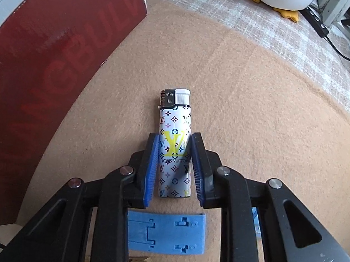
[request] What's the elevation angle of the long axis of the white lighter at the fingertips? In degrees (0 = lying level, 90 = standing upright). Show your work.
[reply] Ends: upper (176,88); lower (172,197)
Axis, lower to upper (right, down, forward): x=0.03, y=-0.99, z=0.11
Up: x=-0.02, y=-0.19, z=-0.98
Result: 5 degrees
